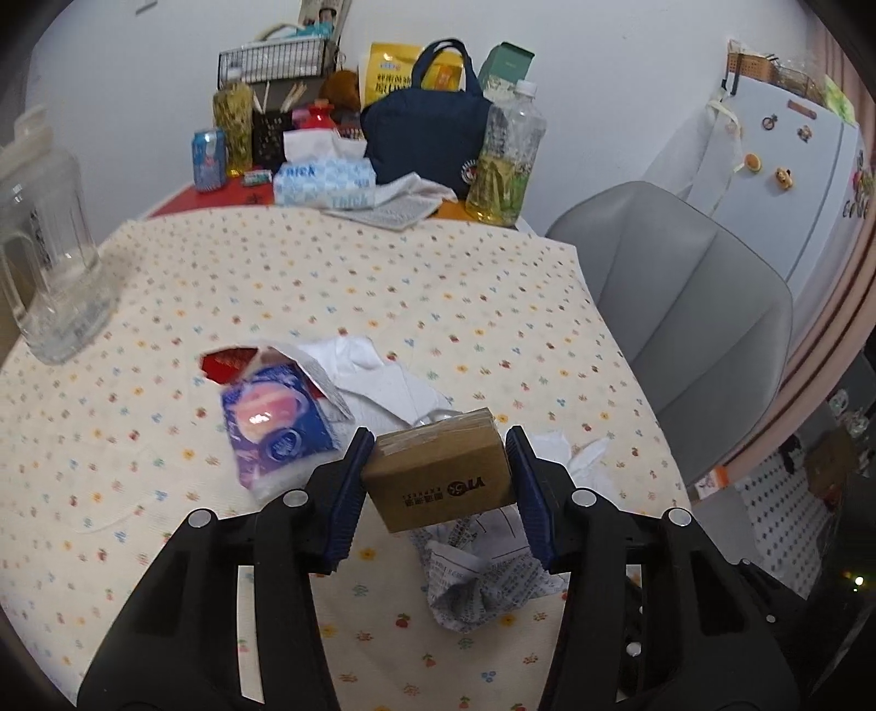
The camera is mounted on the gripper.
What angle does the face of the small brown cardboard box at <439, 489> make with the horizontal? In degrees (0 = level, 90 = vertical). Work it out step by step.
Normal (right, down, forward): x=0.02, y=0.24, z=-0.97
Up: x=0.19, y=-0.70, z=-0.69
Result: 60°
